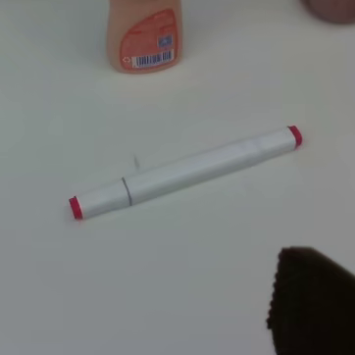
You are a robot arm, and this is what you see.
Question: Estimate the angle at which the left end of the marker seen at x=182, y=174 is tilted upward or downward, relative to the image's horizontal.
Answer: 18 degrees down.

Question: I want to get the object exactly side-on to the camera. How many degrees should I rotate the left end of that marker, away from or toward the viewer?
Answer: Turn it 15 degrees away from the viewer.

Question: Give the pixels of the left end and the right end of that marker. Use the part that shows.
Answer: x=72, y=210 and x=302, y=136

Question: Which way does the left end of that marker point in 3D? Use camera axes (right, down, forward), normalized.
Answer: (-0.92, 0.31, -0.24)

